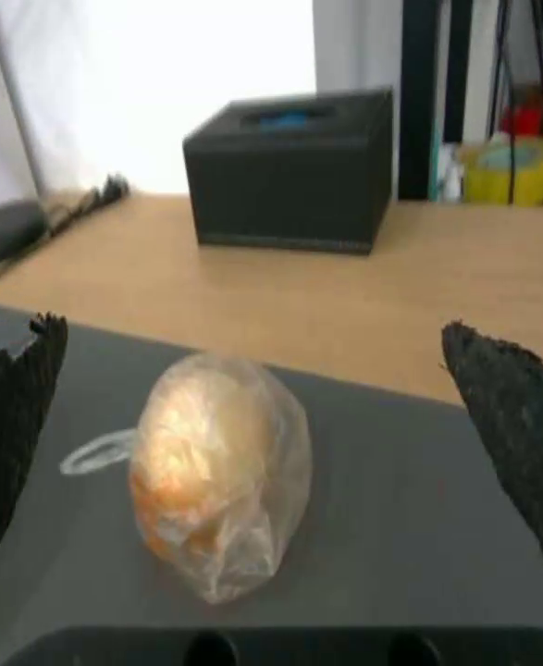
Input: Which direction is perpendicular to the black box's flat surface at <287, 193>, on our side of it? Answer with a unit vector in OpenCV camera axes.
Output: [-0.36, 0.56, -0.75]
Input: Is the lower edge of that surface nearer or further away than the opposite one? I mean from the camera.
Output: further away
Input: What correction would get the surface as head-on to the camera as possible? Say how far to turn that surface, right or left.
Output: turn it 21 degrees right
